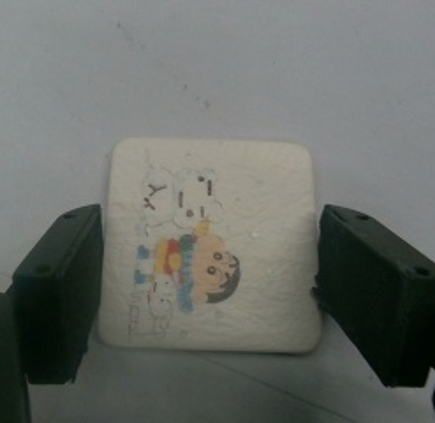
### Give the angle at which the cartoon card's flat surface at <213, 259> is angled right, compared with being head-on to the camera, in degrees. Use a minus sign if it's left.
8

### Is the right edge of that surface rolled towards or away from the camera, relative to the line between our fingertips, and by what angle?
2 degrees away from the camera

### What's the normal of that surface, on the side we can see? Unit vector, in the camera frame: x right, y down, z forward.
(0.14, -0.20, -0.97)

